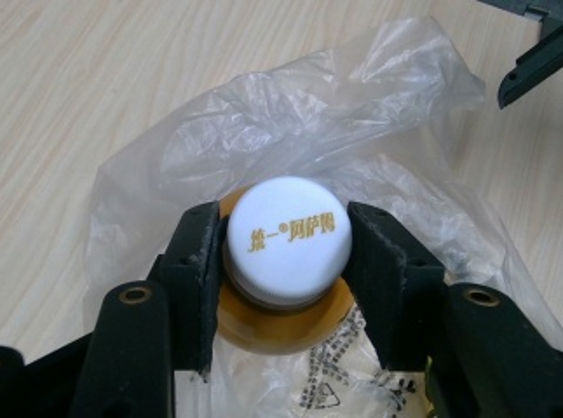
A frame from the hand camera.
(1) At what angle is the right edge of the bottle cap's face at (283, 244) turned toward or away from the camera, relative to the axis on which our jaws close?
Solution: 2° away
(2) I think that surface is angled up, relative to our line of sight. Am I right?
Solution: yes
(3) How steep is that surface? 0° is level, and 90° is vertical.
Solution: 1°
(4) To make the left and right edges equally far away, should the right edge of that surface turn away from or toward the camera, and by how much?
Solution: turn it 7° toward the camera
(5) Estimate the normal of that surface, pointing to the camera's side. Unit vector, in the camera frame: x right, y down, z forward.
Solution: (0.11, -0.28, -0.95)
